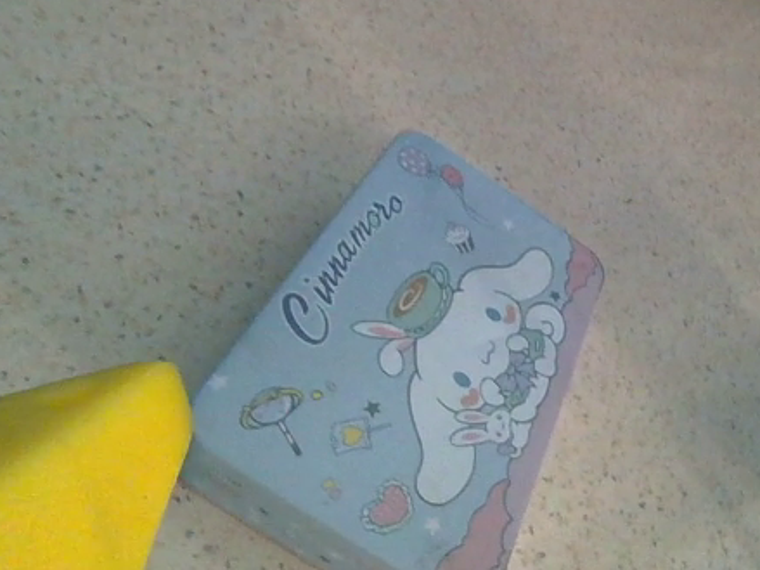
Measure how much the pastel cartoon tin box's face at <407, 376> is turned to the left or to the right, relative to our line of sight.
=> Right by 21°.
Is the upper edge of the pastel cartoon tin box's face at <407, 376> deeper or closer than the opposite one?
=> Deeper.
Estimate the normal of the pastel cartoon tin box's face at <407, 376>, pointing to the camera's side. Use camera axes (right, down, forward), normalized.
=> (0.32, -0.40, -0.86)
